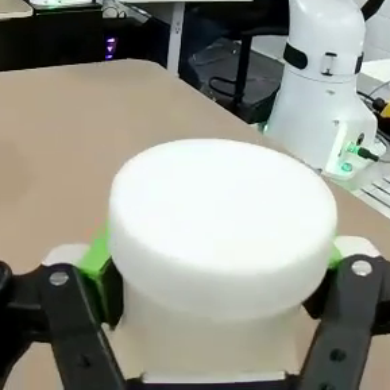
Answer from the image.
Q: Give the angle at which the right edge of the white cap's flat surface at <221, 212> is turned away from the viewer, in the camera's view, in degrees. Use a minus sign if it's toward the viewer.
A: 4
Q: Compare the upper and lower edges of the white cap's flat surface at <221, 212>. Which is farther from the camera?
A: Upper.
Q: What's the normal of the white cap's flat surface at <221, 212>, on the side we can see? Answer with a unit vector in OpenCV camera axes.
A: x=0.02, y=-0.81, z=-0.59
